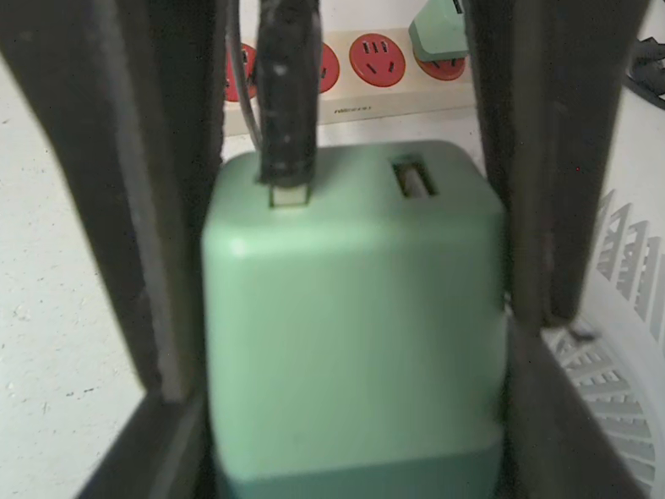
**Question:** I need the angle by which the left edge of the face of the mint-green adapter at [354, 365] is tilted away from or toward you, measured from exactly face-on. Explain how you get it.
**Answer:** Normal (right, down, forward): (0.10, 0.43, -0.90)
Result: toward by 9 deg

